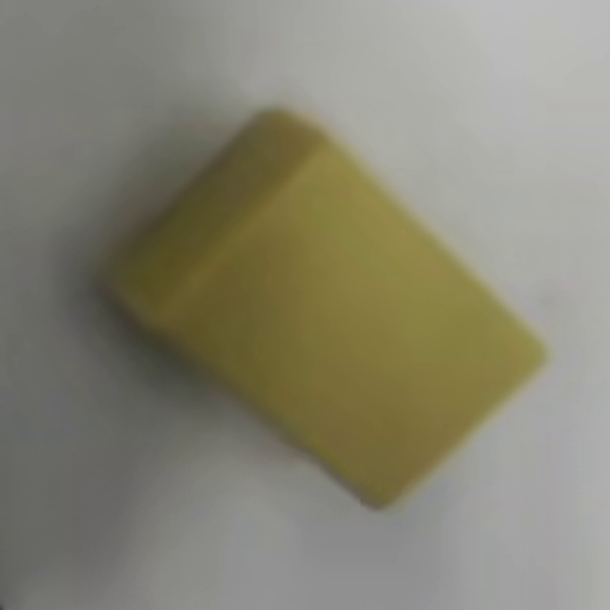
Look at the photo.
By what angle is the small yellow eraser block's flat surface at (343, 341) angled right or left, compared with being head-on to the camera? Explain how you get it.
Normal (right, down, forward): [0.36, 0.42, -0.83]
Result: 25 deg right.
